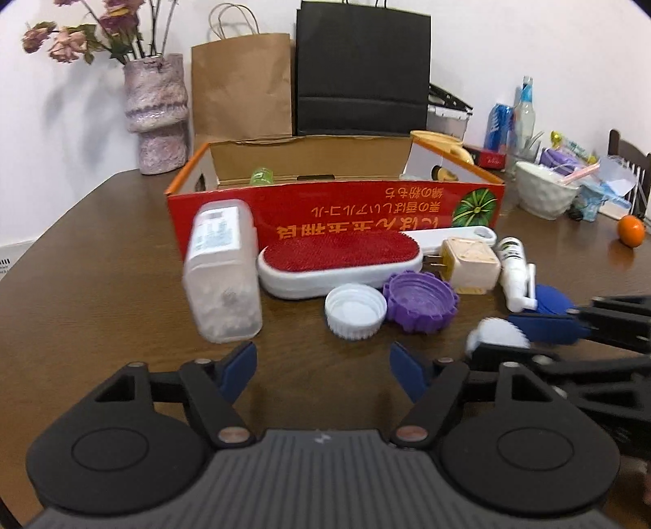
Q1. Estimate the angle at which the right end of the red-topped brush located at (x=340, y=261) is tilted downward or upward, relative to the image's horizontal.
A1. 11° upward

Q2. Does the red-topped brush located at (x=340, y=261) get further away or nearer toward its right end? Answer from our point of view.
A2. Further away

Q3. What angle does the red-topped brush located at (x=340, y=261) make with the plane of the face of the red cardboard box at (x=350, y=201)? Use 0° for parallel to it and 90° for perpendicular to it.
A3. 5°

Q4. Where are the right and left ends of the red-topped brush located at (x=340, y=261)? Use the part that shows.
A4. (x=421, y=246) and (x=259, y=276)

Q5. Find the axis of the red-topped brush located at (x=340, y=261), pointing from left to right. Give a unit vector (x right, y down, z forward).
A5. (0.95, -0.18, 0.24)

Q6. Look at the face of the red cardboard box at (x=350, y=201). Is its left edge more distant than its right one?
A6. No

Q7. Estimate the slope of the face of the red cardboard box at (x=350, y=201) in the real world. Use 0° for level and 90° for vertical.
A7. 89°

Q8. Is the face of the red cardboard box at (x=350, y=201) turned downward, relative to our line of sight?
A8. Yes

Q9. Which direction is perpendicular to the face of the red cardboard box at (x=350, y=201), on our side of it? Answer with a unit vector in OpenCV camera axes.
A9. (0.22, 0.57, -0.79)

